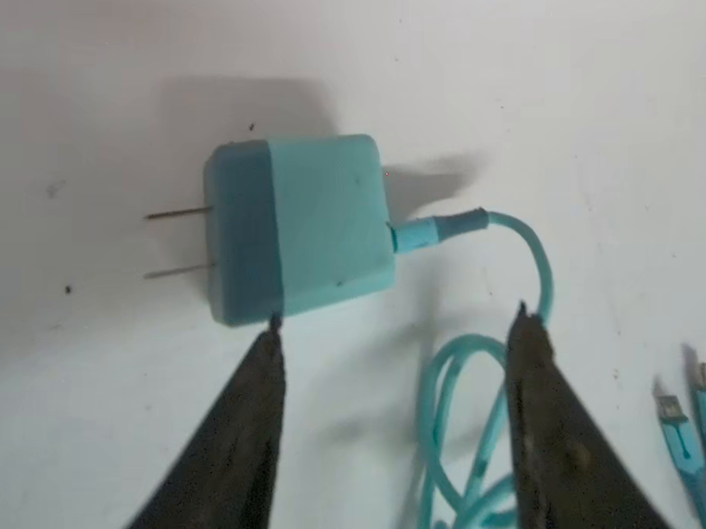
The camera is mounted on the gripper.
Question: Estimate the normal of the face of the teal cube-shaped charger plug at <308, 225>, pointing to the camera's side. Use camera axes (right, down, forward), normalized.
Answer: [0.38, -0.02, -0.92]

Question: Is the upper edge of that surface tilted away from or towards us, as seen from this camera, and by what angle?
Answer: Away by 4°.

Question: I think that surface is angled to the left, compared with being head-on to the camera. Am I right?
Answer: No.

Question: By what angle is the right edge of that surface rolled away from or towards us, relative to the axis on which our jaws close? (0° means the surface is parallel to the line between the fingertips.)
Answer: Away by 26°.

